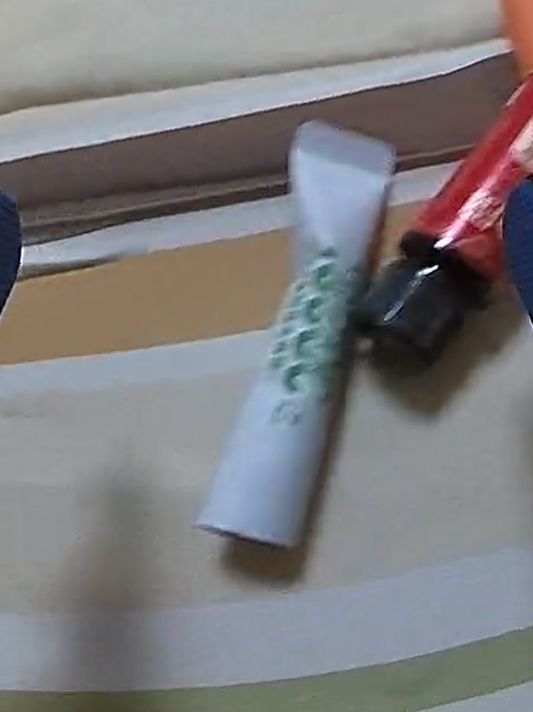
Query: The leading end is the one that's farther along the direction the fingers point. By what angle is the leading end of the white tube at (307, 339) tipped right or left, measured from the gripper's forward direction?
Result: right by 18 deg
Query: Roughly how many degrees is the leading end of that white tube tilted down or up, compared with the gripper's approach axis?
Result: up by 30 deg
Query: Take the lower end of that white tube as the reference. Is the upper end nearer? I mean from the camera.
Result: no
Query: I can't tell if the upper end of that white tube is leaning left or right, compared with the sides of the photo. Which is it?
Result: right
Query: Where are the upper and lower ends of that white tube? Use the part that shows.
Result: (360, 131) and (247, 542)
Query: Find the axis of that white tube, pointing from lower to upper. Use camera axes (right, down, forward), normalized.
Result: (0.26, -0.92, 0.29)
